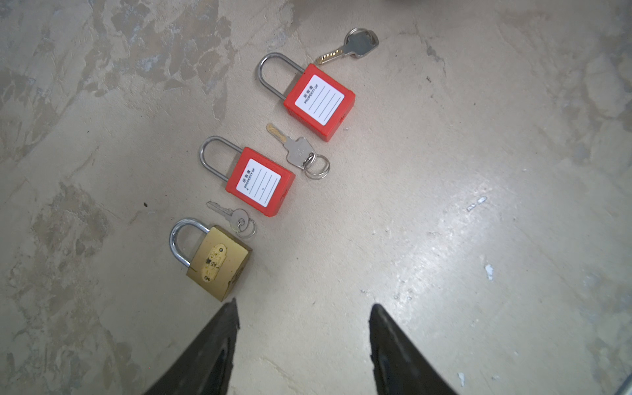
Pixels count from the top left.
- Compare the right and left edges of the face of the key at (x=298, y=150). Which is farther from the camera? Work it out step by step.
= Normal (right, down, forward): [-0.13, 0.02, -0.99]
Result: left
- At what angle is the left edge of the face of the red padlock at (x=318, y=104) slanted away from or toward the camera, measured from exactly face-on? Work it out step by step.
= Normal (right, down, forward): [-0.09, -0.01, -1.00]
Result: away by 5°
